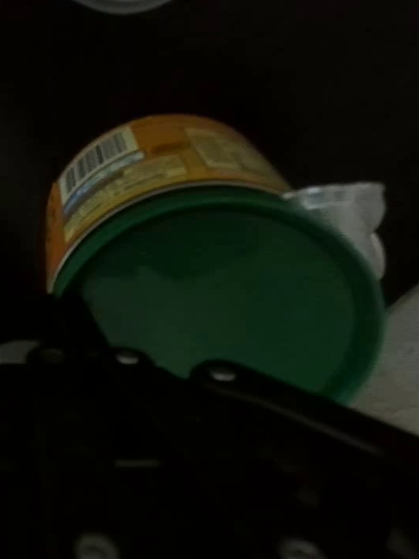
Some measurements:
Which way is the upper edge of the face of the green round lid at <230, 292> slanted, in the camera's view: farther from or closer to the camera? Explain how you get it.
Normal (right, down, forward): x=0.18, y=0.53, z=-0.83
Result: Closer to the camera.
